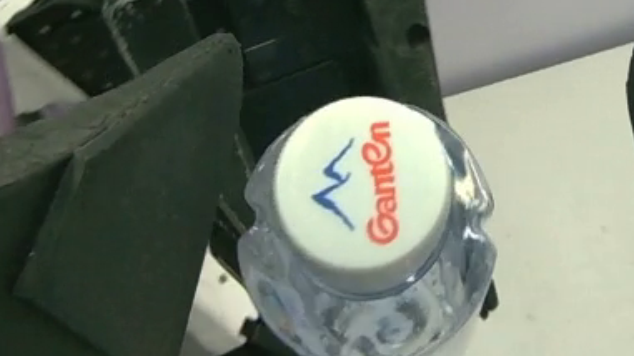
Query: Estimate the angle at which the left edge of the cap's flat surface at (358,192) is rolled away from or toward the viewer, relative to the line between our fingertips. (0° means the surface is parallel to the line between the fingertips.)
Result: toward by 7 degrees
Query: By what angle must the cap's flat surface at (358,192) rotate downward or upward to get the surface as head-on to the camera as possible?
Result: turn it down by 13 degrees
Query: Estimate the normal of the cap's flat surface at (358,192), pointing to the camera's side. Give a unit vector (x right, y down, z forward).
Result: [-0.04, -0.24, -0.97]
